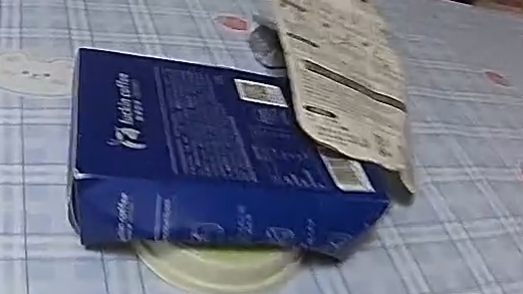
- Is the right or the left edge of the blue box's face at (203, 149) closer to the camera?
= the left edge
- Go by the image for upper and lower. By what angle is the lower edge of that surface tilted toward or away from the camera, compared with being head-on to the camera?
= toward the camera by 55°
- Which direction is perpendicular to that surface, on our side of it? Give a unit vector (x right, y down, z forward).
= (0.31, -0.79, -0.53)
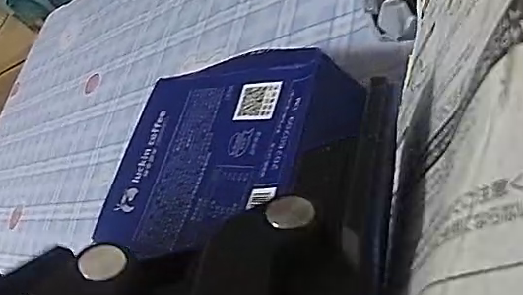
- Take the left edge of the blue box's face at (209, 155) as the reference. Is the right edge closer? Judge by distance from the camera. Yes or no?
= yes
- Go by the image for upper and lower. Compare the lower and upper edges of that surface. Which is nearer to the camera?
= the lower edge
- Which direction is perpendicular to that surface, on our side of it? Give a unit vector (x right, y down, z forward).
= (-0.66, -0.46, -0.59)
